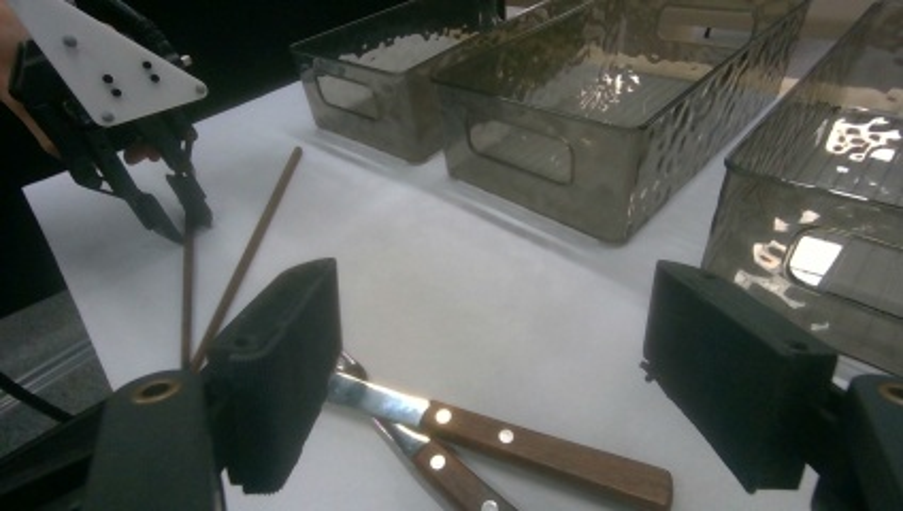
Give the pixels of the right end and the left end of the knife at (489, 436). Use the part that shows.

(671, 492) and (327, 386)

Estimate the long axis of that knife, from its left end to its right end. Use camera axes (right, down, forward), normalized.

(0.90, 0.12, -0.42)

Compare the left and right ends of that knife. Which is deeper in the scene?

Left.

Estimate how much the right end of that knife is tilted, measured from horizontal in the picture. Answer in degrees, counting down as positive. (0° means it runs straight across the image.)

17

